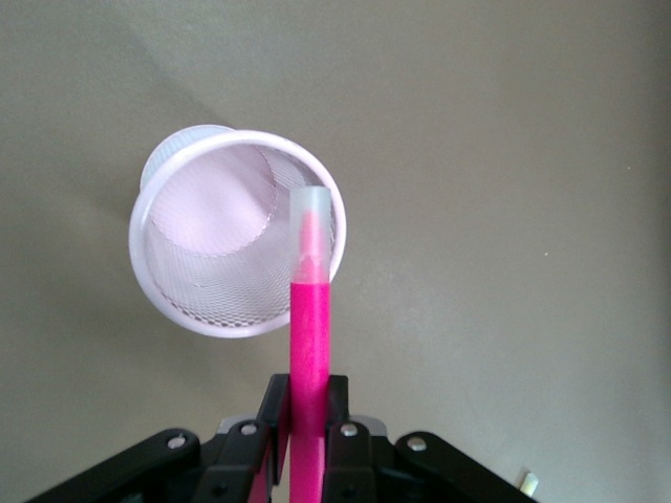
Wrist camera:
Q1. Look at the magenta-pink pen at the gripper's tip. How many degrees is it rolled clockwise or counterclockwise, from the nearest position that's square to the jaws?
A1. CW by 1°

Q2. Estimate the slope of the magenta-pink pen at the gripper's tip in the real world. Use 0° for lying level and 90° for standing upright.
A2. 24°

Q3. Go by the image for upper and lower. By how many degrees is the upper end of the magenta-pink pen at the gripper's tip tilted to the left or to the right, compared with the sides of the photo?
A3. right by 1°

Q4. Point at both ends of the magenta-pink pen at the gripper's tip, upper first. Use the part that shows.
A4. (311, 186) and (308, 502)

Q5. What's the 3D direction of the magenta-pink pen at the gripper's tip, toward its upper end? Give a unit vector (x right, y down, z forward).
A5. x=0.00, y=-0.99, z=0.10

